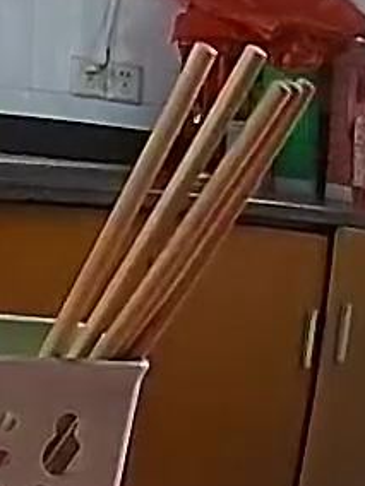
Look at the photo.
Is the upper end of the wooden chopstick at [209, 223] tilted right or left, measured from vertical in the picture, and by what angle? Right by 33°.
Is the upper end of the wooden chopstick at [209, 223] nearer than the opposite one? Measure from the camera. Yes.
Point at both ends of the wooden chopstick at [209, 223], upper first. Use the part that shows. [298, 79] and [113, 366]
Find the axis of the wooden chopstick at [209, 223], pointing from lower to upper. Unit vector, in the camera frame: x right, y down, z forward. (0.54, -0.79, -0.31)
